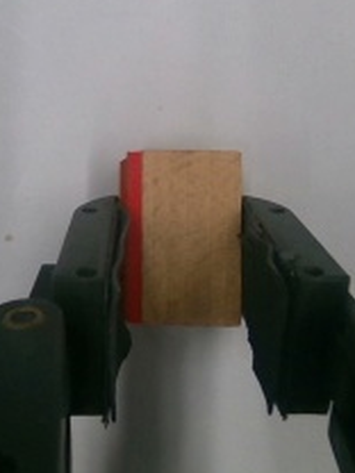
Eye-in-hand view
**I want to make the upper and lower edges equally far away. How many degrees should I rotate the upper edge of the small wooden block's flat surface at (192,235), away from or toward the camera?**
turn it away from the camera by 5°

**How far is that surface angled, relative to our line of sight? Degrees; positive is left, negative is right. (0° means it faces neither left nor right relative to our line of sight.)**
-8

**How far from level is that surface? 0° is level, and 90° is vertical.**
4°

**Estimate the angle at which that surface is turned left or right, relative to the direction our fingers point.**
right by 2°

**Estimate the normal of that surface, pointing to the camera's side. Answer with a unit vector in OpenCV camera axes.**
x=0.11, y=0.09, z=-0.99

